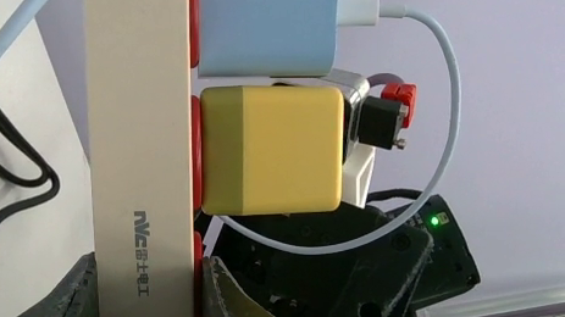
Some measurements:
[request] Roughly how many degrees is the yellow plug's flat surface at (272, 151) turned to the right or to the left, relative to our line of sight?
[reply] 10° to the right
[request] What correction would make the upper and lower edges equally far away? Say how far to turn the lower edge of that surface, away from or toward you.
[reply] Turn it 1° toward me
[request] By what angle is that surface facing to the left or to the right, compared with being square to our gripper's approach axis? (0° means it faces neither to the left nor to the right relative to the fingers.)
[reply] 2° to the left
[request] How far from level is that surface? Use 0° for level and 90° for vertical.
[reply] 84°
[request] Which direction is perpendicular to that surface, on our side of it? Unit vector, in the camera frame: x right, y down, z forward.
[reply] x=0.19, y=0.04, z=-0.98
